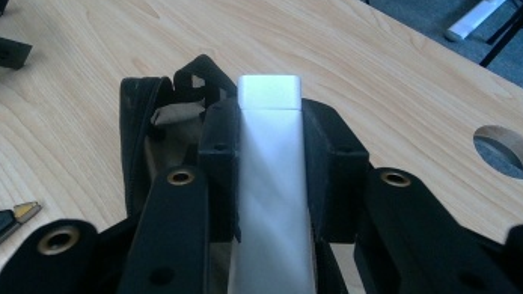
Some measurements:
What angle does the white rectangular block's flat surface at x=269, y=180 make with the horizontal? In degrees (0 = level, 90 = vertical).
15 deg
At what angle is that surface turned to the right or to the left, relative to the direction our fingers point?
left by 1 deg
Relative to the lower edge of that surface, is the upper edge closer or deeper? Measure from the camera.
deeper
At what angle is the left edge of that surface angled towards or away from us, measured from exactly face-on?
towards by 5 deg
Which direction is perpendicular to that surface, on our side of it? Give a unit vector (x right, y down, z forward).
(0.07, -0.28, -0.96)
